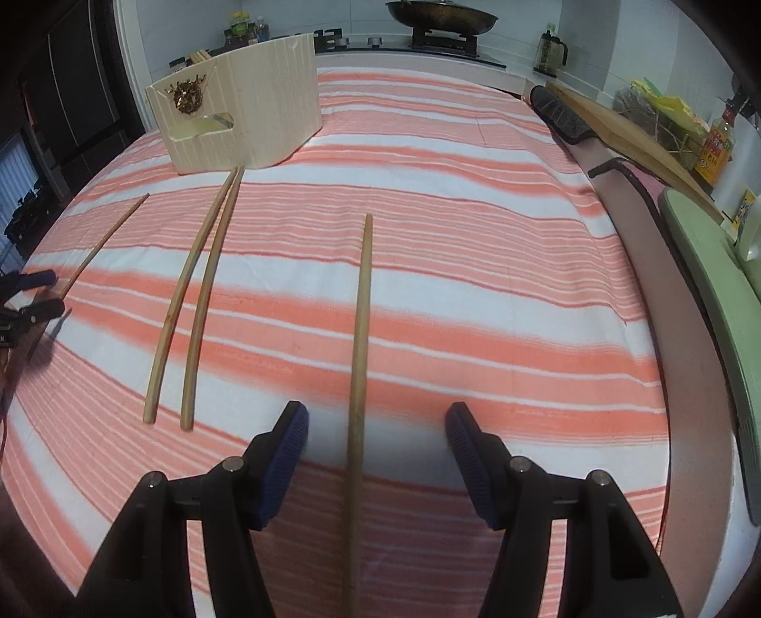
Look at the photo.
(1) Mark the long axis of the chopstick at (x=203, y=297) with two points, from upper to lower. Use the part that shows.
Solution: (x=244, y=168) and (x=187, y=431)
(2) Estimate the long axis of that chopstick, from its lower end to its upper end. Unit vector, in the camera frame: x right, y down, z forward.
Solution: [-0.16, -0.83, 0.54]
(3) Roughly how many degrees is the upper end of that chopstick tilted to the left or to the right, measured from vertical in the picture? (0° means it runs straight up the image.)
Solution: Right by 12°
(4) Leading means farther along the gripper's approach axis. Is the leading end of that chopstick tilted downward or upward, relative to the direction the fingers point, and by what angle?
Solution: Up by 46°
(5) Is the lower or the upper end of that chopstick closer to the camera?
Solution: Lower
